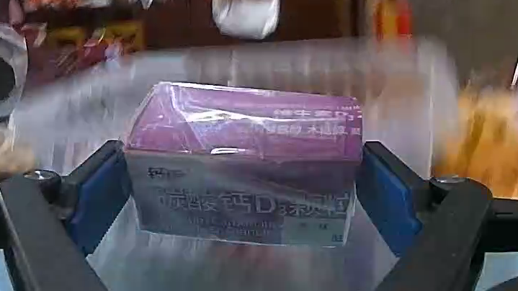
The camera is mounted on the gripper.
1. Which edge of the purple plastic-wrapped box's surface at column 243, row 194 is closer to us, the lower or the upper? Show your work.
Normal (right, down, forward): [-0.07, 0.54, -0.84]
Result: upper
